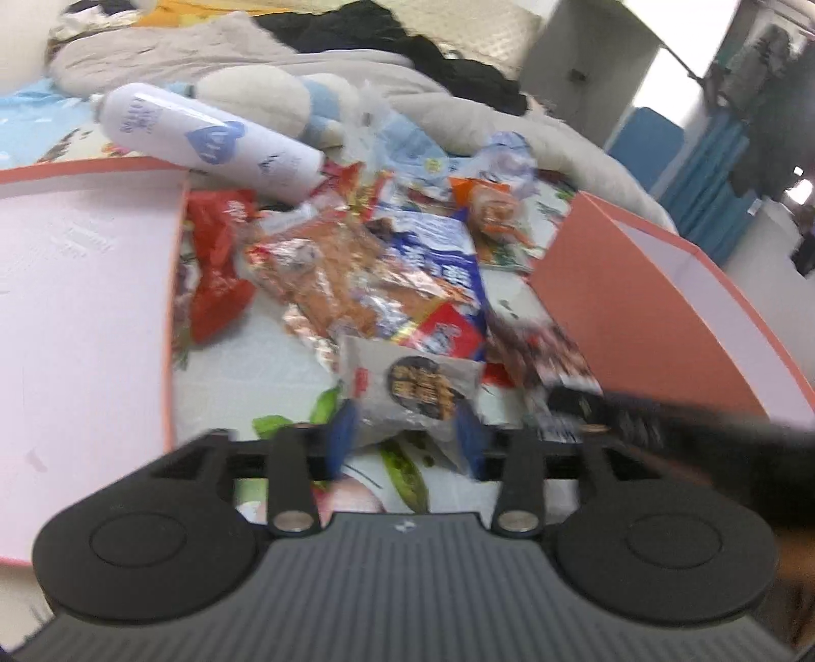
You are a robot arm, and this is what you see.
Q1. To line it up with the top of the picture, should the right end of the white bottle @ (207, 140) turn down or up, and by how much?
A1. turn it 20 degrees up

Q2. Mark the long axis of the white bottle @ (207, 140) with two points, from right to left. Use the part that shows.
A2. (319, 185) and (96, 103)

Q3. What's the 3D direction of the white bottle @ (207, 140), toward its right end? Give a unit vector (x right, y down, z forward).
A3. (0.78, 0.23, 0.58)

